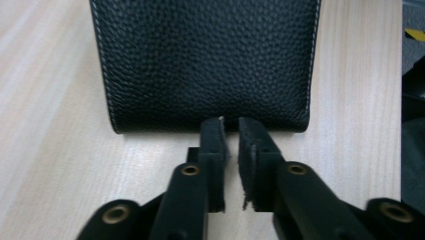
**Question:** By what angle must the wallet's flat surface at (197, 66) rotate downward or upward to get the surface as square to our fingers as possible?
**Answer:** Turn it 7° down.

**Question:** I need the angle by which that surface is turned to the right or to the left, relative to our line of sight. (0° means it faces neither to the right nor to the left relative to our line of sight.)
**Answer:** 1° right.

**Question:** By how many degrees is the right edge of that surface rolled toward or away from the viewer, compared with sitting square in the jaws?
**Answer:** 5° away.

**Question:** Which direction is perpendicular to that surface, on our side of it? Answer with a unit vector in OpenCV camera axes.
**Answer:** (0.09, 0.18, -0.98)

